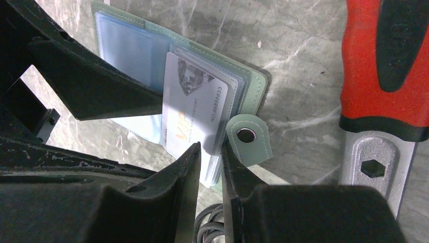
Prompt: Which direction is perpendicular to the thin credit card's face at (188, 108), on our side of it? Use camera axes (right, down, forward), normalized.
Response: (-0.58, 0.38, -0.72)

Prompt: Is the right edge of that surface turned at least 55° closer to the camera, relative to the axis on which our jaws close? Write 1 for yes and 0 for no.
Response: 0

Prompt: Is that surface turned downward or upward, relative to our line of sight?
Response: Down.

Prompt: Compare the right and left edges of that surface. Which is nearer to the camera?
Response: Right.

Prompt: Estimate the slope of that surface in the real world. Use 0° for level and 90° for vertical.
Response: 3°.

